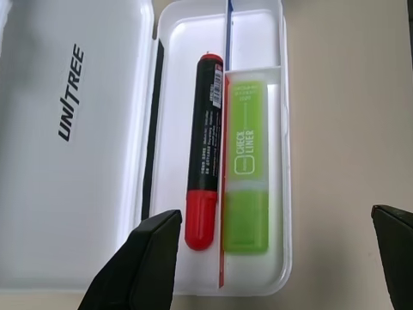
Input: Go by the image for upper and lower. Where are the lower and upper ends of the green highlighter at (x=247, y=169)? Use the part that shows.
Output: (x=246, y=253) and (x=248, y=80)
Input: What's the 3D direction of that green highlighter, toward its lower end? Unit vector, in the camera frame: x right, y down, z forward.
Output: (-0.05, 0.92, -0.39)
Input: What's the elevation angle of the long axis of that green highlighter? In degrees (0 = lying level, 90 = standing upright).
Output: 1°
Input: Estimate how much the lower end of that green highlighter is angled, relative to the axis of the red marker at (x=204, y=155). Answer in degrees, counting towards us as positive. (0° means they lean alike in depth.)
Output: 0
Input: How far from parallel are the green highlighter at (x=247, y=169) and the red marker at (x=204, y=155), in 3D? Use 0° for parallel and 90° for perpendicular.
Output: 1°
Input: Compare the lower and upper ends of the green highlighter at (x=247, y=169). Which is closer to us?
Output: lower
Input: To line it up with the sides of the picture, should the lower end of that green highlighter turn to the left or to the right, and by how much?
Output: turn it right by 1°
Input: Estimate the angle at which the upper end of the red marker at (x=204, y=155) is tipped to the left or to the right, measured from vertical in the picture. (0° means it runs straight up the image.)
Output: right by 4°
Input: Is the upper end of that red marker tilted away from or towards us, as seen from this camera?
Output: away
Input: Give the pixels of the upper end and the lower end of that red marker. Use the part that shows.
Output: (x=211, y=54) and (x=198, y=250)
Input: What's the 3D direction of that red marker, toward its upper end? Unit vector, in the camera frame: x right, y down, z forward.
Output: (0.07, -0.92, 0.38)
